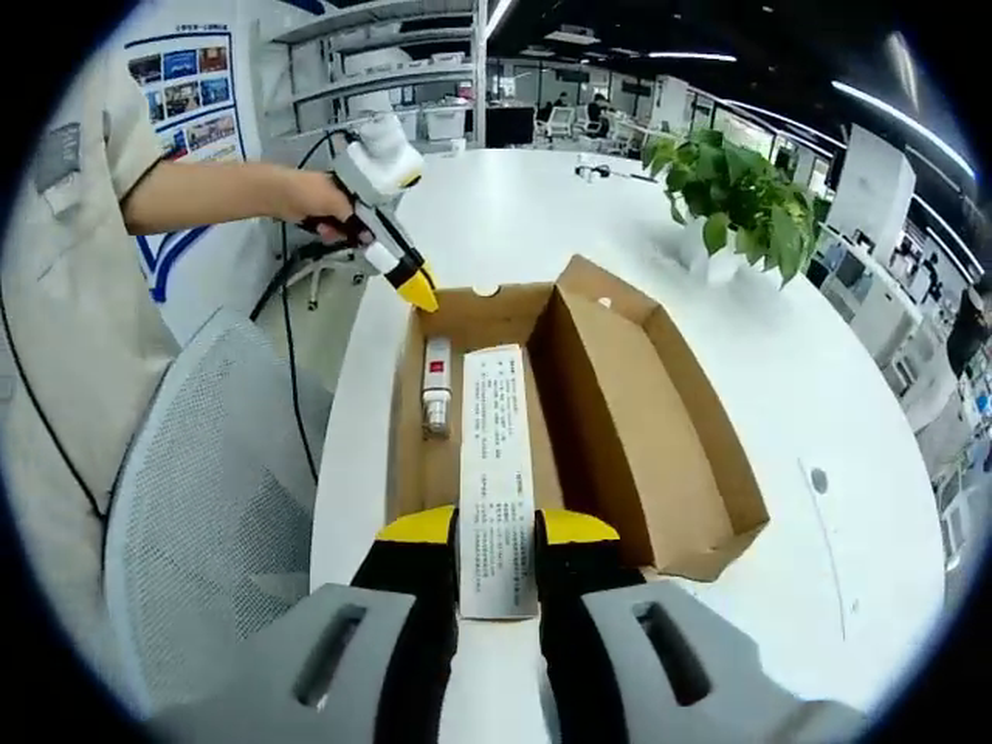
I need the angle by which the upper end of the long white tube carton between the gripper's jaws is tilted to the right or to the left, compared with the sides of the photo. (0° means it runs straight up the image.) 0°
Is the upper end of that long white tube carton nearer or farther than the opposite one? Farther
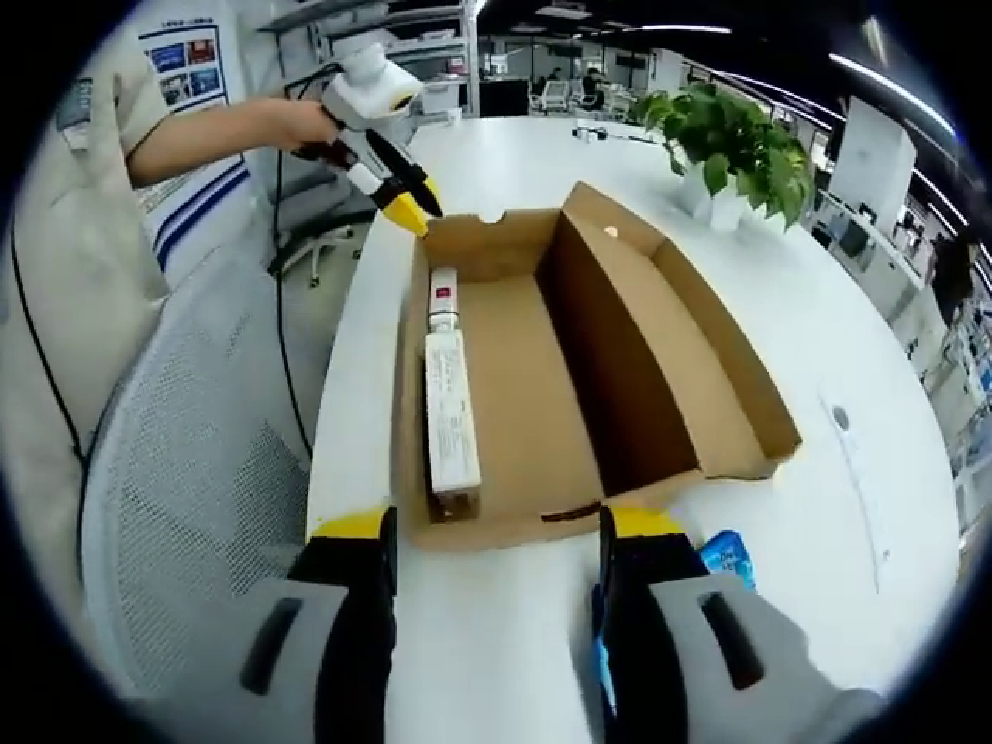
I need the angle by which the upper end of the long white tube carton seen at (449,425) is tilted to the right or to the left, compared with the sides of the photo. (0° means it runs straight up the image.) Left by 5°
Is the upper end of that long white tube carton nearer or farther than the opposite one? Farther
